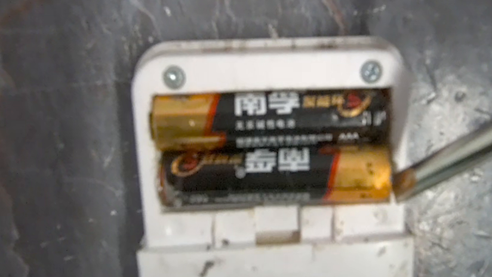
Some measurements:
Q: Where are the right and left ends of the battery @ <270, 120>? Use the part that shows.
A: <389, 116> and <150, 124>
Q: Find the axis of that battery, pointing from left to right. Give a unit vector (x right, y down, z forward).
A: (1.00, -0.03, 0.00)
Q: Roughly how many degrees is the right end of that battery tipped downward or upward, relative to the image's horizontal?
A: 2° upward
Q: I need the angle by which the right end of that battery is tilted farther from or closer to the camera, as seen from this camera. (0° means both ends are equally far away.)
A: 4° farther from the camera
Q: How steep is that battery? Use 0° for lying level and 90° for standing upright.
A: 2°
